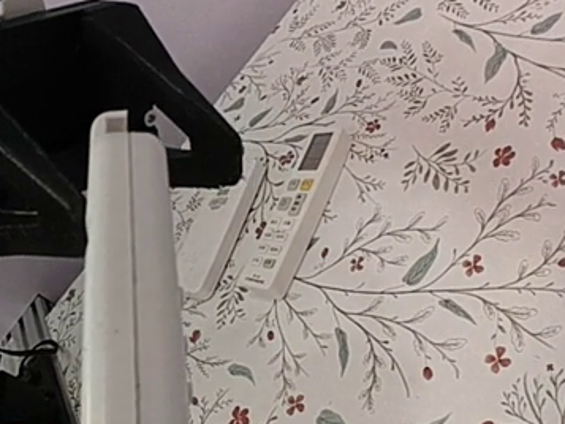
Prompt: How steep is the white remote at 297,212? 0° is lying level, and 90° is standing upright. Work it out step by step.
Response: Ends: lower 258,295; upper 334,127
Axis, upper to lower (right, down, forward): [-0.40, 0.84, -0.36]
Up: [-0.58, -0.54, -0.61]
Result: 0 degrees

